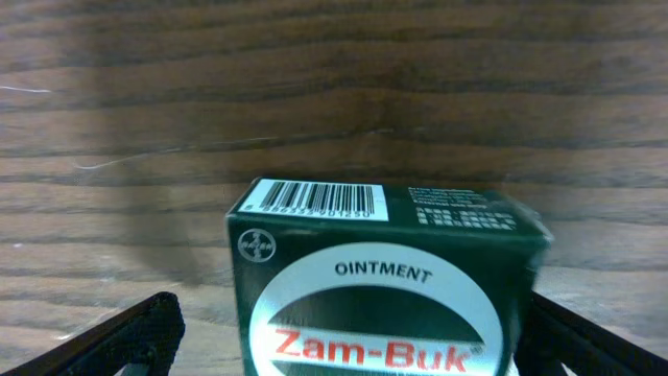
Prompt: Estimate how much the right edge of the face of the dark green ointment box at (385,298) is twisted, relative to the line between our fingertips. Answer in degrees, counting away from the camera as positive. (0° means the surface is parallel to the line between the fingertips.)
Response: -3

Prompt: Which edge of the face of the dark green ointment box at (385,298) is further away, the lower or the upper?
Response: lower

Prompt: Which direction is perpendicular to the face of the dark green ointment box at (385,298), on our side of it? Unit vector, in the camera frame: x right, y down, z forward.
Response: x=-0.06, y=0.27, z=-0.96

